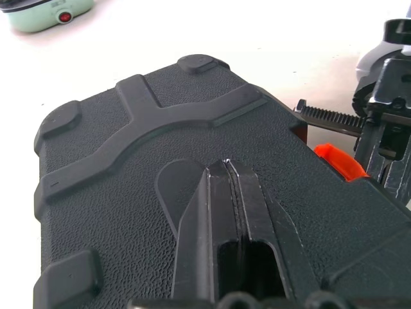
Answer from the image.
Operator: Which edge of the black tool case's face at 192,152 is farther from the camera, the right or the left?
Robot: left
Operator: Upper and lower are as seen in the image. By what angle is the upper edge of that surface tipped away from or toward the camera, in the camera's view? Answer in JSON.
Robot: {"direction": "away", "degrees": 40}
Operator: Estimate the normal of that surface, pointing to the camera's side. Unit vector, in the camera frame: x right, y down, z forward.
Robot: x=-0.16, y=-0.62, z=-0.77
